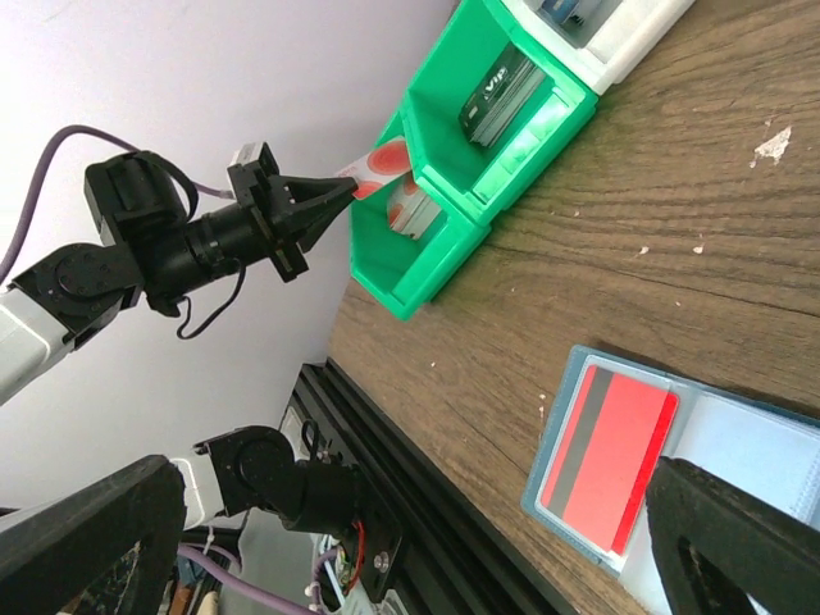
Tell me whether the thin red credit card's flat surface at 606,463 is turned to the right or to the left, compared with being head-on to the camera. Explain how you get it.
Normal (right, down, forward): (-0.80, -0.26, -0.54)
Result: Left
